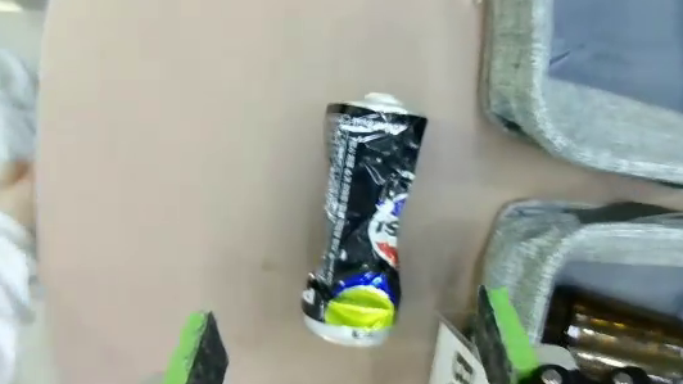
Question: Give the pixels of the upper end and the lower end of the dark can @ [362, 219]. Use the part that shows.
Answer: [375, 93] and [347, 344]

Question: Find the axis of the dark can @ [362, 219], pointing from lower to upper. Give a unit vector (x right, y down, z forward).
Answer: x=0.10, y=-0.98, z=-0.18

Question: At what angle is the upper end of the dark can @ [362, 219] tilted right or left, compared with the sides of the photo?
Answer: Right by 6°

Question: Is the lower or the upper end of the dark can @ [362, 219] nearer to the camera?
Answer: Upper

